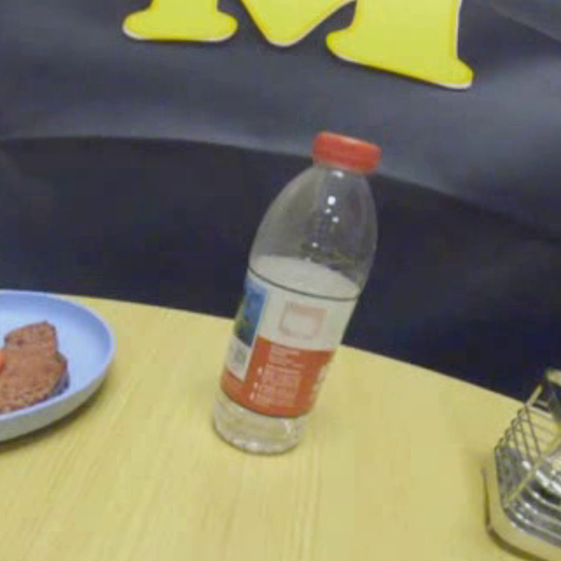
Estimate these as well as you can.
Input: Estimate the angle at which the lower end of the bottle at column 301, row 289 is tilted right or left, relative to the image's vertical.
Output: 18 degrees left
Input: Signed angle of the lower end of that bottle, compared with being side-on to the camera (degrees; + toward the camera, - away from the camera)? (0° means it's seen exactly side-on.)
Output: -15
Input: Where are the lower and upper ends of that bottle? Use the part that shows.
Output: column 249, row 450 and column 348, row 137
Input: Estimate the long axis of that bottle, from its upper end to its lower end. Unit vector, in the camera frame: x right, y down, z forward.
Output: (-0.25, 0.94, 0.22)
